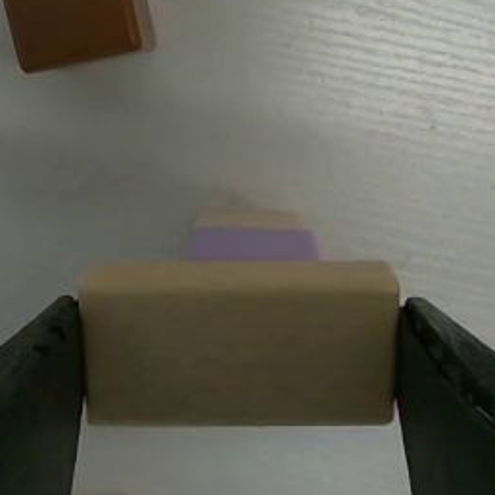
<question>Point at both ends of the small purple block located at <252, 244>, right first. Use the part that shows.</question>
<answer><317, 246> and <187, 242></answer>
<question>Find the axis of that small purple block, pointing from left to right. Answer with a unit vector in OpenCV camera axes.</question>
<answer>x=1.00, y=0.03, z=0.05</answer>
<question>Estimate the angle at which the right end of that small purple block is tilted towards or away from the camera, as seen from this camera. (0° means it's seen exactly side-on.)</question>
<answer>3 deg away from the camera</answer>
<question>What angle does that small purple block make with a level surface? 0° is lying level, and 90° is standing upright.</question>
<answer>3 deg</answer>
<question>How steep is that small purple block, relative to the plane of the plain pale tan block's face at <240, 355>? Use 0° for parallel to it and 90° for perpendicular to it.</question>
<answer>4 deg</answer>
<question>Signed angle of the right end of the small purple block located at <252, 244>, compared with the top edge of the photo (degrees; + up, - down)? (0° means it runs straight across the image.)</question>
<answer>-2</answer>
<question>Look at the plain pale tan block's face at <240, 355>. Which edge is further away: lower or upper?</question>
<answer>the lower edge</answer>
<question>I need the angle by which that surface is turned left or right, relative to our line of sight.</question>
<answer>3 deg left</answer>
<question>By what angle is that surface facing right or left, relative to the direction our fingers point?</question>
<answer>2 deg left</answer>
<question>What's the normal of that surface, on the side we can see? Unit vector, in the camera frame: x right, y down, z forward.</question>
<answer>x=-0.03, y=0.28, z=-0.96</answer>
